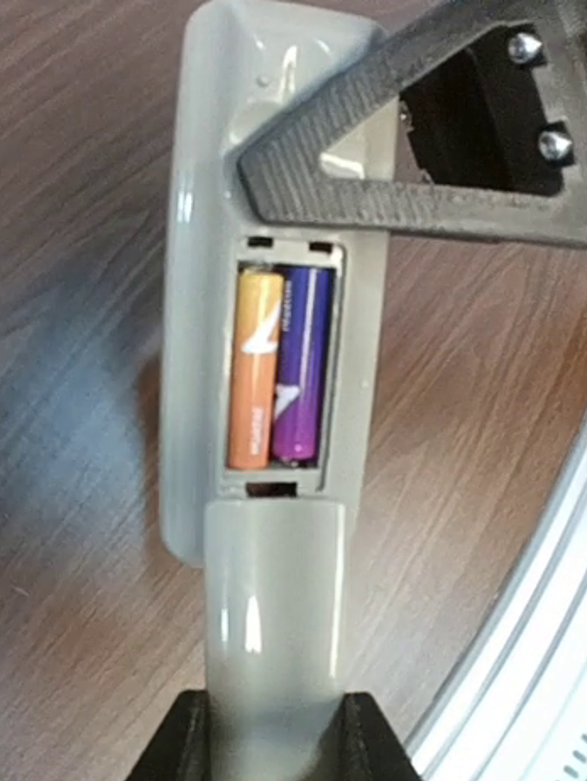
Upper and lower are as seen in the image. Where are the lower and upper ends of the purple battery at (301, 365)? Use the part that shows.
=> (293, 462) and (309, 267)
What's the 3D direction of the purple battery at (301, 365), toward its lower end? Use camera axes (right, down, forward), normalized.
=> x=-0.08, y=0.99, z=0.14
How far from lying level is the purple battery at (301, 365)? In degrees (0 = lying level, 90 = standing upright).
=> 25 degrees
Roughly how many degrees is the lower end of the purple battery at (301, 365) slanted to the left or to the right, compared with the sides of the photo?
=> Left by 5 degrees
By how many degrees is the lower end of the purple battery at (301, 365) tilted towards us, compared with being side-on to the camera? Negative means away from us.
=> -6
